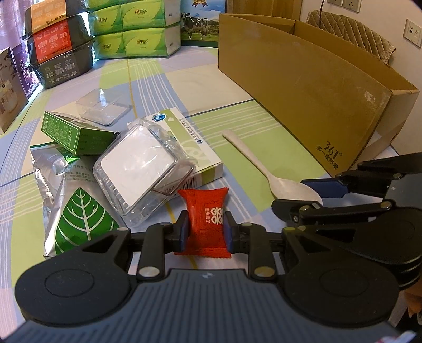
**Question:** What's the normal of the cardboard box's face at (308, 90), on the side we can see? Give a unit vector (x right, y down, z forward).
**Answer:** (-0.91, 0.34, -0.24)

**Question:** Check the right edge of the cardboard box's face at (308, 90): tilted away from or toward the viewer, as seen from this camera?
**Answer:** toward

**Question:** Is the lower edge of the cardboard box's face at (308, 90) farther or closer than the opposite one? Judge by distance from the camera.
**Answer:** farther

